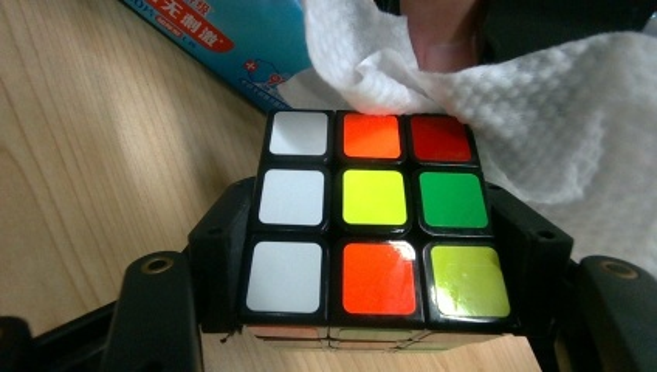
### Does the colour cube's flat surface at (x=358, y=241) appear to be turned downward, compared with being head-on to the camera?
nope

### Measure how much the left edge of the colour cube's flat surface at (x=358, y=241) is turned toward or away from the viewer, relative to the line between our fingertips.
away from the viewer by 1 degree

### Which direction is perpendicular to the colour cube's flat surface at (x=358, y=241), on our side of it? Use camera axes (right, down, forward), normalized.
(-0.01, -0.53, -0.85)

